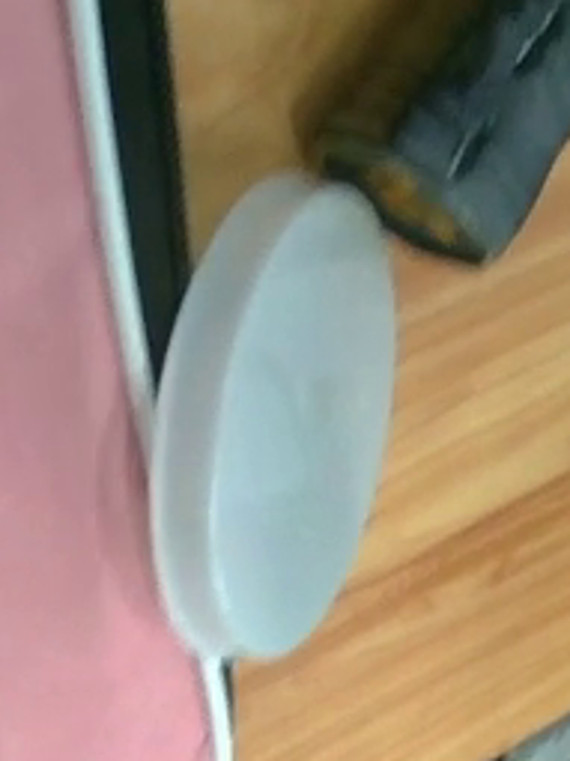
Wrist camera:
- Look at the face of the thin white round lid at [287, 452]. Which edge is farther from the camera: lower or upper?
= The lower edge.
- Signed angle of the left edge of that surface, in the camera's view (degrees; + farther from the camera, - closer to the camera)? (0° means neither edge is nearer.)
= -58
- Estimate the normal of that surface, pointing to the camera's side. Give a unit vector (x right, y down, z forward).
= [0.83, 0.17, -0.53]
